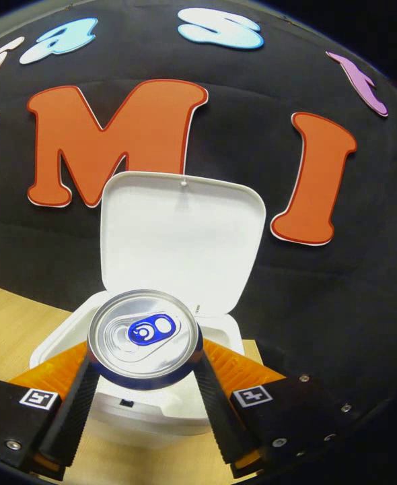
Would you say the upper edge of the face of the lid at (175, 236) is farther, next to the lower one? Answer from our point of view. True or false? false
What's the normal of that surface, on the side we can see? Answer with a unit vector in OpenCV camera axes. x=-0.03, y=0.30, z=-0.95
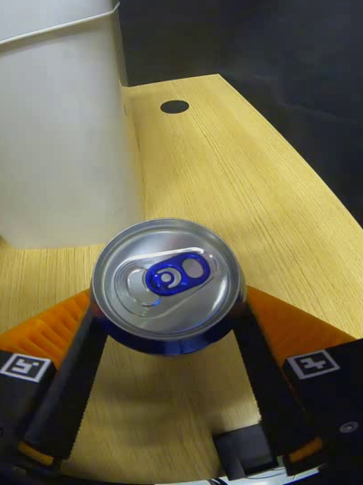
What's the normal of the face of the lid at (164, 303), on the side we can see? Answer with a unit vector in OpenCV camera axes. x=0.01, y=-0.26, z=-0.97
